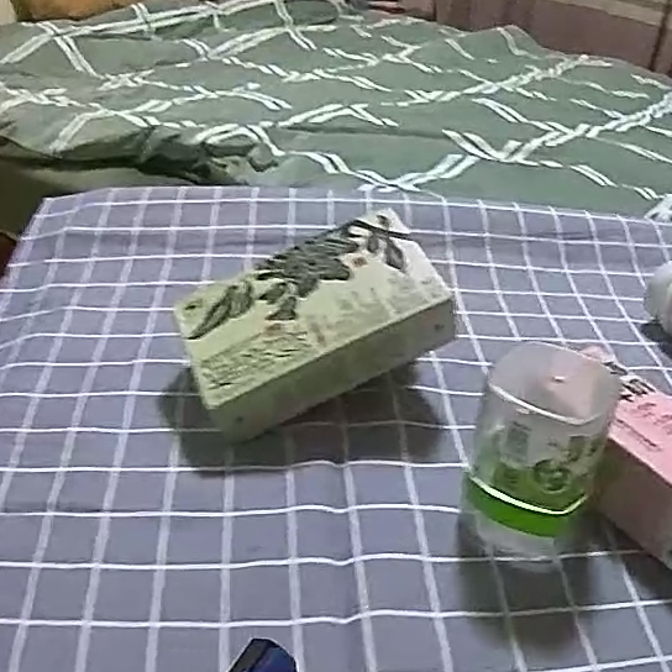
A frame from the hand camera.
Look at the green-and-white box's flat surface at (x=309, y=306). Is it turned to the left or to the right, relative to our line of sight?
to the left
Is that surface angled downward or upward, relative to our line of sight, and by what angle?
42 degrees upward
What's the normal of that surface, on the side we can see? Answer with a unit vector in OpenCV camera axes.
[-0.20, -0.62, -0.76]
